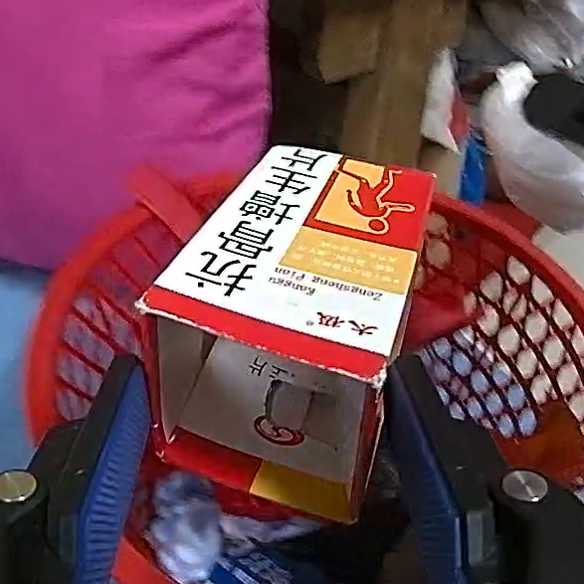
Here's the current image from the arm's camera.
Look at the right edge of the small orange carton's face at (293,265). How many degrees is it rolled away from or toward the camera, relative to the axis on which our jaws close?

away from the camera by 2 deg

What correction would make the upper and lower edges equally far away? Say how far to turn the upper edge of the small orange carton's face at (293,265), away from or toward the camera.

turn it toward the camera by 52 deg

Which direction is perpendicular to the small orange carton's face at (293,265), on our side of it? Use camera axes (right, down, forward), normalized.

[0.09, -0.76, -0.65]

